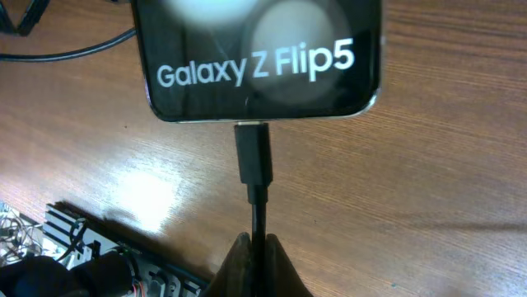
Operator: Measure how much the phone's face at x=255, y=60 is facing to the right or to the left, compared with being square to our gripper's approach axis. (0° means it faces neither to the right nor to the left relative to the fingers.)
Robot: to the left by 12°
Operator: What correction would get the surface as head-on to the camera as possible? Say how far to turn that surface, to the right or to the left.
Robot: turn it to the right by 14°
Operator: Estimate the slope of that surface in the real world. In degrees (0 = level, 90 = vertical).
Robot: 17°
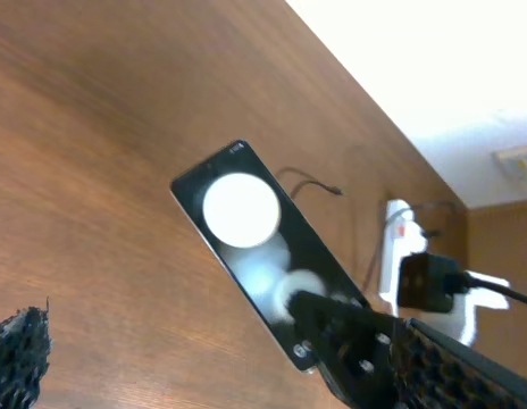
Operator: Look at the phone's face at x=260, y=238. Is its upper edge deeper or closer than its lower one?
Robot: deeper
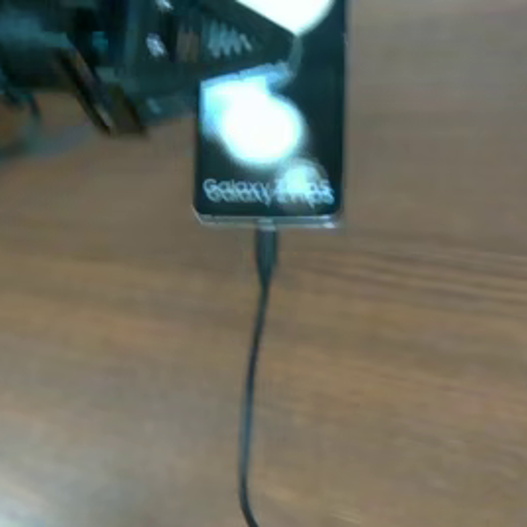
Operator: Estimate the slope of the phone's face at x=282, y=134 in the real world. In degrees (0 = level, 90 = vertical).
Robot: 32°
